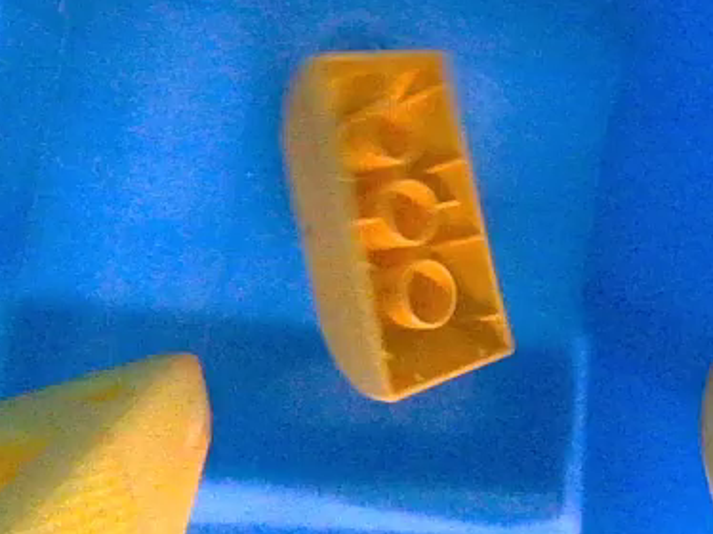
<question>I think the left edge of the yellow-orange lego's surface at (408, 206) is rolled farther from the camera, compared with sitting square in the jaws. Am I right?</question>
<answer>No.</answer>
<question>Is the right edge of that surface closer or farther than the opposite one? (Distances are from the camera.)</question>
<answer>Farther.</answer>
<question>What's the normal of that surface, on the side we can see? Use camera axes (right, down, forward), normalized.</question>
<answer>[0.22, 0.07, -0.97]</answer>
